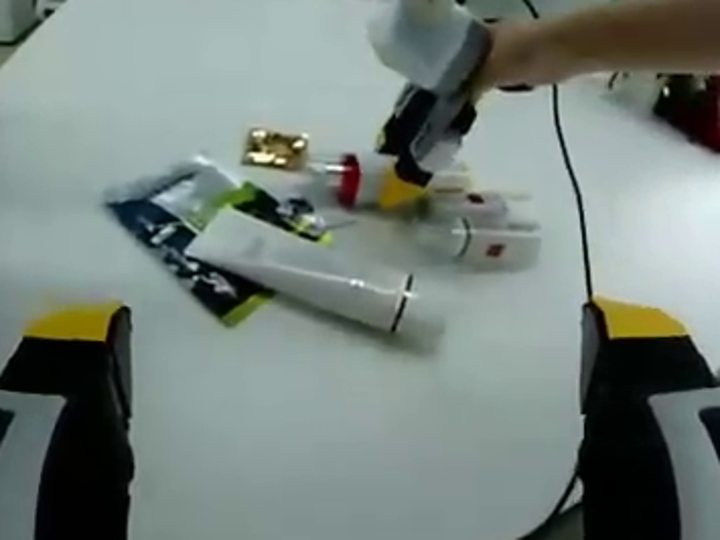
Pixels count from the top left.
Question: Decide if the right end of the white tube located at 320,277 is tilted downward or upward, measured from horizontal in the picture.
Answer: down

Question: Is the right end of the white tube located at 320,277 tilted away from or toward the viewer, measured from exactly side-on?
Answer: toward

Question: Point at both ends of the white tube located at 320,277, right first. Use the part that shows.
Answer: 445,319 and 198,225

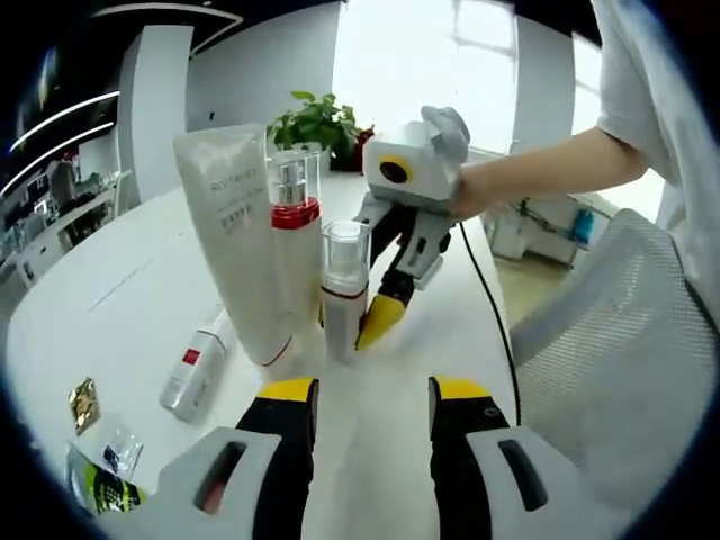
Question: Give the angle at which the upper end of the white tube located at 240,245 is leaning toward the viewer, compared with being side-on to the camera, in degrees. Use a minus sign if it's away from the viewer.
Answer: 29

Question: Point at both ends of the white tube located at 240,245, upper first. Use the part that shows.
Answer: 226,124 and 275,362

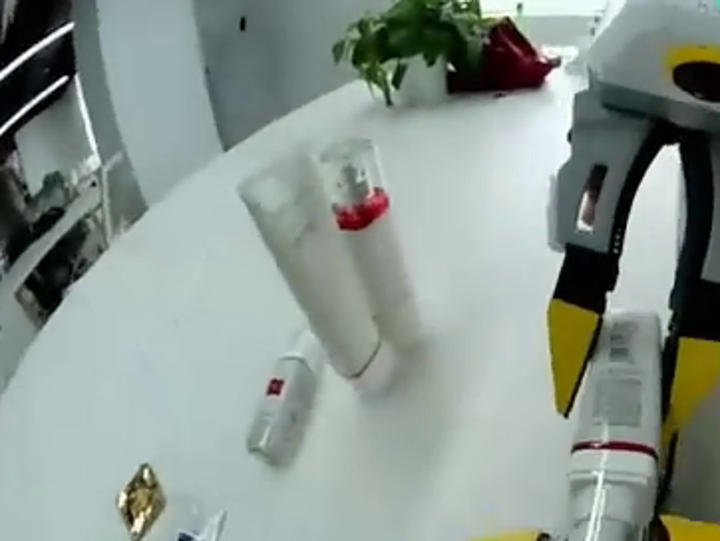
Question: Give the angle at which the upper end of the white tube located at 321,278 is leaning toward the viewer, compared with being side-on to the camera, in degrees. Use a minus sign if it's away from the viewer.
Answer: 32

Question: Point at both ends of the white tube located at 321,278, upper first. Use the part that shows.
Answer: 274,163 and 380,388

